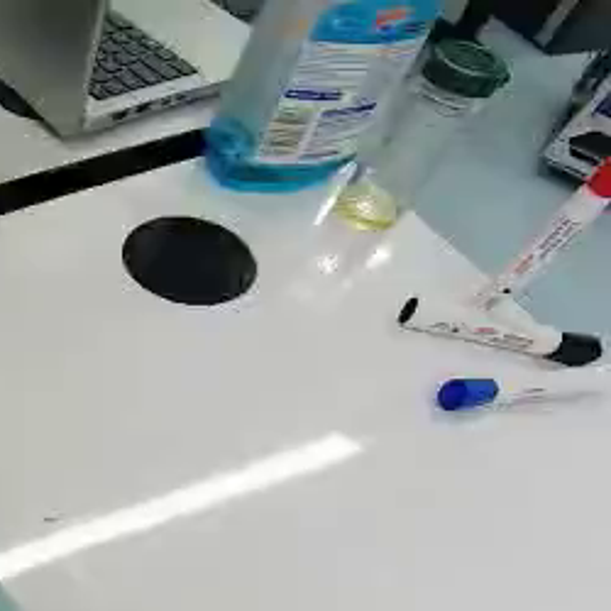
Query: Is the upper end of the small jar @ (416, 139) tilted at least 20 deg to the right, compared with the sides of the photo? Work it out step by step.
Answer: Ends: upper (481, 46); lower (355, 223)
Result: yes
